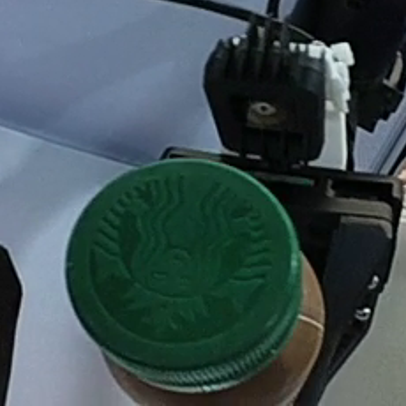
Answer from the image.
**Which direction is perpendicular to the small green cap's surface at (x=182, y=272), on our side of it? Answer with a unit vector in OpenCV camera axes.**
x=-0.14, y=-0.32, z=-0.94

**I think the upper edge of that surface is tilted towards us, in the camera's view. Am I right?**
no

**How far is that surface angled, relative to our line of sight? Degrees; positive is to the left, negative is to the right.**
10

